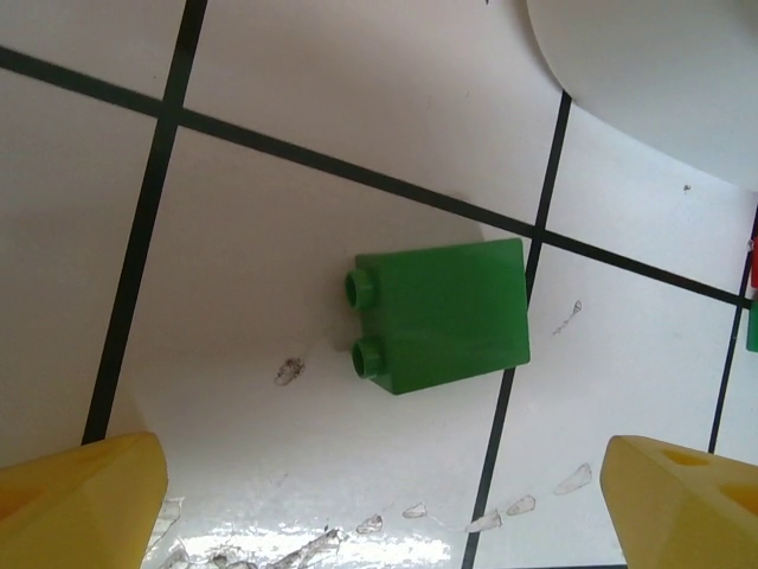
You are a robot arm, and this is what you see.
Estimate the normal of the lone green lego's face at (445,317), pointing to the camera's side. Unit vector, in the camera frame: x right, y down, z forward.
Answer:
x=0.38, y=0.06, z=-0.92
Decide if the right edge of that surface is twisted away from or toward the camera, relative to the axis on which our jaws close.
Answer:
away
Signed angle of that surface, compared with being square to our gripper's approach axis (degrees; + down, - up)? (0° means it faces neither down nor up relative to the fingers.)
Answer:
-22
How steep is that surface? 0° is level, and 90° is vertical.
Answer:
1 degree
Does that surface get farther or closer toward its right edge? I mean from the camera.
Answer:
farther
